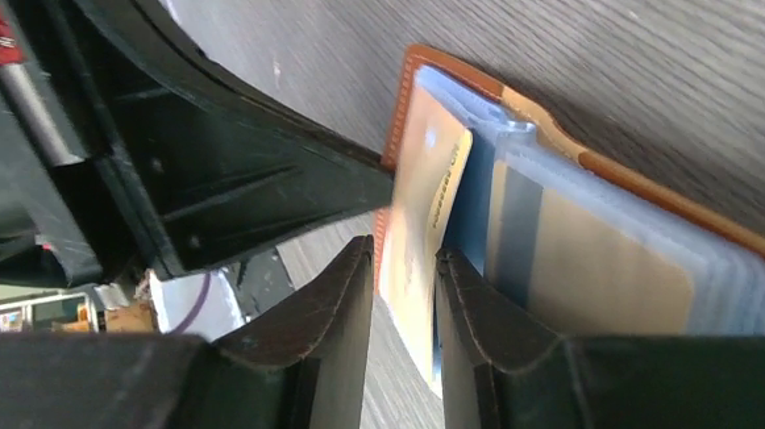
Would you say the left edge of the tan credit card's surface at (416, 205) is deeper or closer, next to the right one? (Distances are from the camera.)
deeper
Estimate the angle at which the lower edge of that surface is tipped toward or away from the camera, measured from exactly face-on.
1 deg toward
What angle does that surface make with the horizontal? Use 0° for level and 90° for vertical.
14 deg
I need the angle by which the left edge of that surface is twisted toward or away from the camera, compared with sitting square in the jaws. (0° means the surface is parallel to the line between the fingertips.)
69 deg away
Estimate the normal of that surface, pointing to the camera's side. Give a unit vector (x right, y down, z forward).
x=-0.95, y=0.00, z=-0.30
